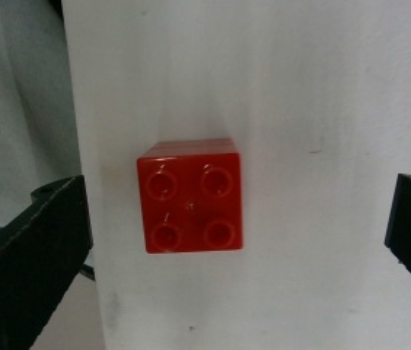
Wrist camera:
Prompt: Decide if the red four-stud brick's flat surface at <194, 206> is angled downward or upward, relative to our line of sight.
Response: down

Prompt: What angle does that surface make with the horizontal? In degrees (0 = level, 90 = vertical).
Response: 2°

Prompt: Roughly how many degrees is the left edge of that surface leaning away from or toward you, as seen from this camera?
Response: 2° away

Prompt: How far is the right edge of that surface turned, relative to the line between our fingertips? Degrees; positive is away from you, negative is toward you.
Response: -1

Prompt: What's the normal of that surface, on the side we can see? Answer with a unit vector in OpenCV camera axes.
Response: x=-0.01, y=0.22, z=-0.98

